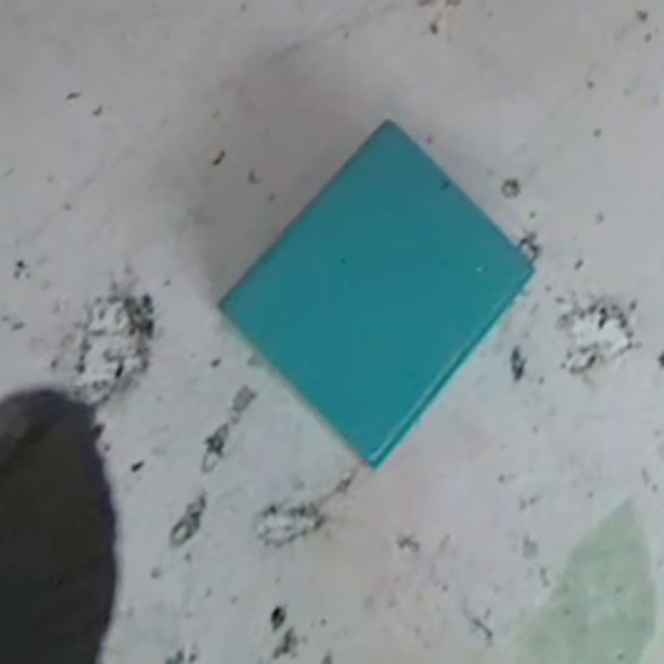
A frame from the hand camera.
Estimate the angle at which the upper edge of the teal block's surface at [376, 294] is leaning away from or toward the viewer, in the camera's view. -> 3 degrees away.
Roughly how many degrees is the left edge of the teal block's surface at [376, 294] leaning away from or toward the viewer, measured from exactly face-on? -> 3 degrees toward.
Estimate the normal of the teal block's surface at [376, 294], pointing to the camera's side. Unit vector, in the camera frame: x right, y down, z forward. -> (0.02, -0.04, -1.00)
